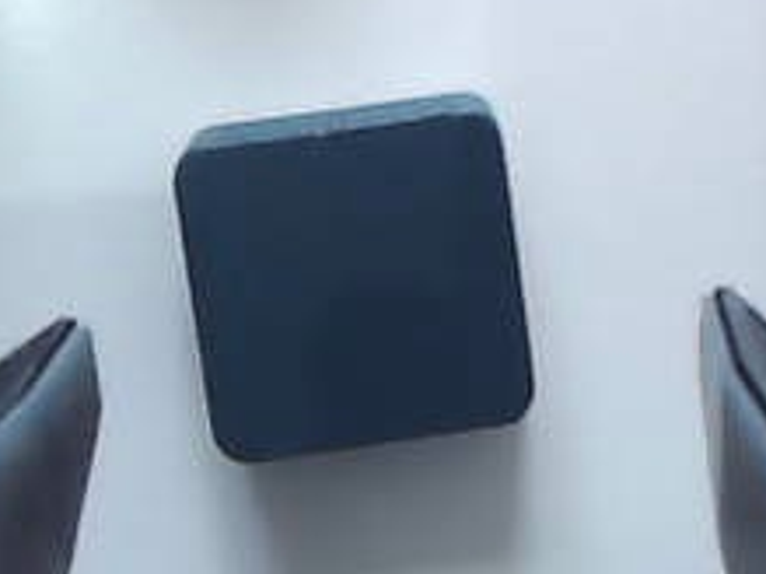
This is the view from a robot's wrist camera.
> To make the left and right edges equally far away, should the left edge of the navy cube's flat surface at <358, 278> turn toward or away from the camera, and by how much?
turn it 1° toward the camera
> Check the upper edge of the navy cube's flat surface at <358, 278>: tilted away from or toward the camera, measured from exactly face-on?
toward the camera
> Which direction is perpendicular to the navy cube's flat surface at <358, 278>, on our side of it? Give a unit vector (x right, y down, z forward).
(0.00, 0.30, -0.95)
